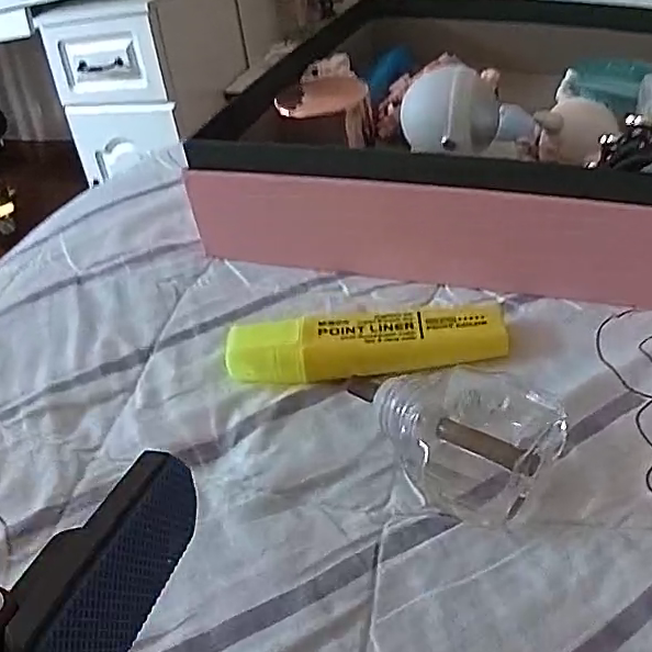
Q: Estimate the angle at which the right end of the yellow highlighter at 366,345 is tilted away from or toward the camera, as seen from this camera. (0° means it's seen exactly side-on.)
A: 0 degrees
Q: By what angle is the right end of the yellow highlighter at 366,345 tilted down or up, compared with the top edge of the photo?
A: up by 8 degrees
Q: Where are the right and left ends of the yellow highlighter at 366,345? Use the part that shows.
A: 507,325 and 225,363
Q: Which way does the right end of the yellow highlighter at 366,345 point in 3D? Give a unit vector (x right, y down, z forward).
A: [0.99, -0.13, -0.06]
